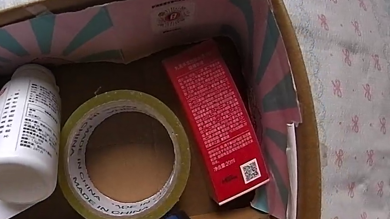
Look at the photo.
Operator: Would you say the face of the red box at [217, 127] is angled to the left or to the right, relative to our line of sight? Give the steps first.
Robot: Normal (right, down, forward): [0.11, -0.13, -0.99]
Result: to the right
